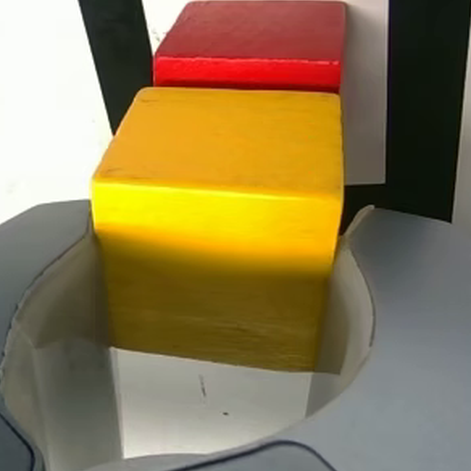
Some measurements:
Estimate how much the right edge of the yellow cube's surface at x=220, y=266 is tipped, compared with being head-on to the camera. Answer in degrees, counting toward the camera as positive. 10
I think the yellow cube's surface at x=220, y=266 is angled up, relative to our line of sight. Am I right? No
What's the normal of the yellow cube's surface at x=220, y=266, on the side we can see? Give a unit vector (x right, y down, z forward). [-0.12, 0.53, -0.84]
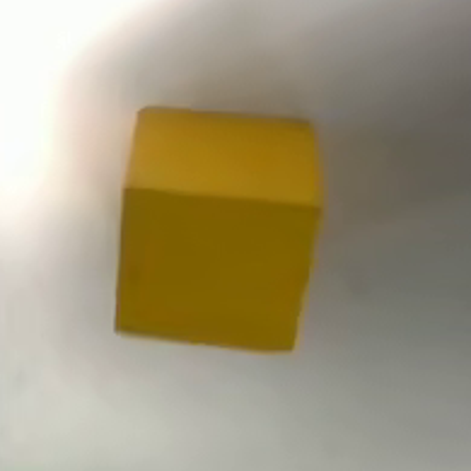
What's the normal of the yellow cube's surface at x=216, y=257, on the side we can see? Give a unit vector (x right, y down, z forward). [-0.02, 0.49, -0.87]
